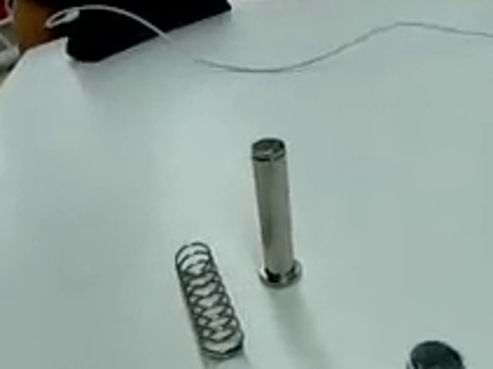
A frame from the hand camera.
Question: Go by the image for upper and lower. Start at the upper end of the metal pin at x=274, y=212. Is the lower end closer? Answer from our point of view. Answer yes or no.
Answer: No.

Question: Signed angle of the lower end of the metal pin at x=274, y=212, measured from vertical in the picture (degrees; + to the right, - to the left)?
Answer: 6

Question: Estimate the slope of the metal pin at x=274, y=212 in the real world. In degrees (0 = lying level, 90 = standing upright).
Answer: 89 deg.

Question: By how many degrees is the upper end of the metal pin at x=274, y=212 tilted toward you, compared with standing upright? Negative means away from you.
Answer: 0

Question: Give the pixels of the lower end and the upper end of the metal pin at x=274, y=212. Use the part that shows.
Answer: x=283, y=286 and x=266, y=138

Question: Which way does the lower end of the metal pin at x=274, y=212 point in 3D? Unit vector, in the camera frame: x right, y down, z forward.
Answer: (0.13, 0.84, 0.52)

